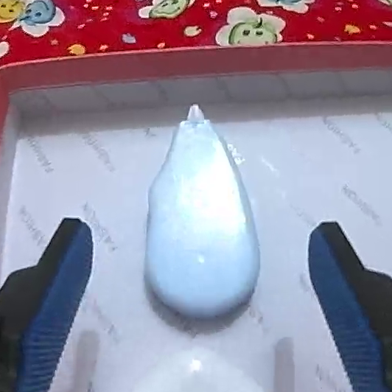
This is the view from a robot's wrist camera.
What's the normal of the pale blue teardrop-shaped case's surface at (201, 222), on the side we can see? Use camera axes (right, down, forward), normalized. x=0.04, y=-0.42, z=-0.91
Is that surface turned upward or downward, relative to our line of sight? up
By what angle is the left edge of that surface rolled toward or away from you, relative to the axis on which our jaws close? toward by 2 degrees
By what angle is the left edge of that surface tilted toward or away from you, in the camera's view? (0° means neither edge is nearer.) toward by 3 degrees
